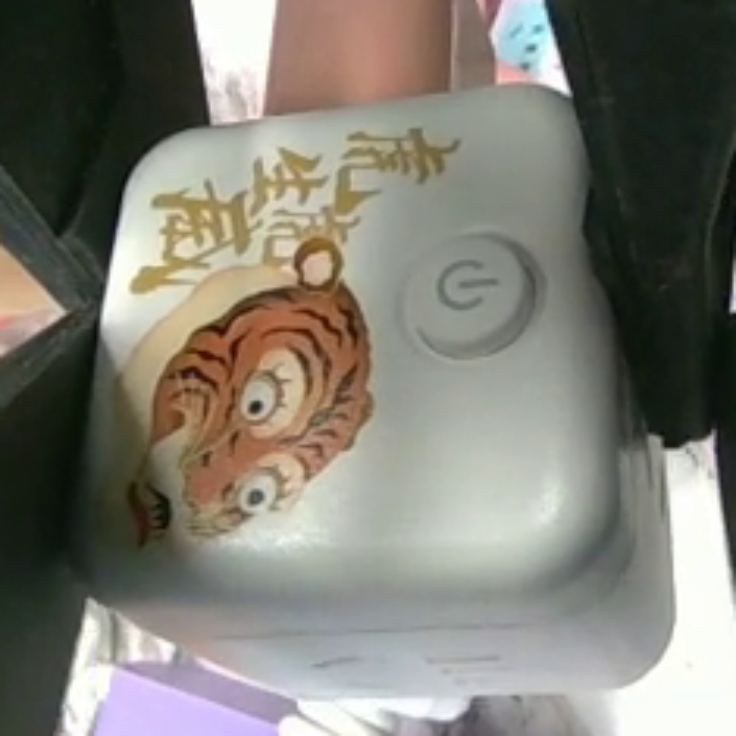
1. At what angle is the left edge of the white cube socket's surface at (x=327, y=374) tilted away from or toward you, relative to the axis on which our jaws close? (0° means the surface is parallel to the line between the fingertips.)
13° away from me
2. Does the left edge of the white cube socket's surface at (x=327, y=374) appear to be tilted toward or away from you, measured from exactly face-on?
away from me
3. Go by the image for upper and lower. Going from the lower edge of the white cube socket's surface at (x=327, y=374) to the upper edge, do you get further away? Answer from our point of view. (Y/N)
Y
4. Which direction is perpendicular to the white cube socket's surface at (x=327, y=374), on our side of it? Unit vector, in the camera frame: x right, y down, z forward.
[-0.31, -0.39, -0.87]
